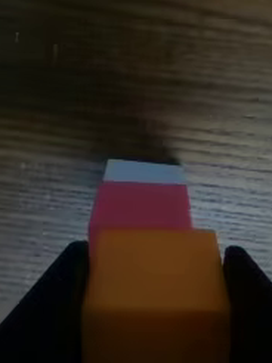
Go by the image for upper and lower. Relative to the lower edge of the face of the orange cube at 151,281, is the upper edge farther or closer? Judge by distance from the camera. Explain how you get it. Normal (right, down, forward): [0.03, -0.84, -0.54]
Result: Farther.
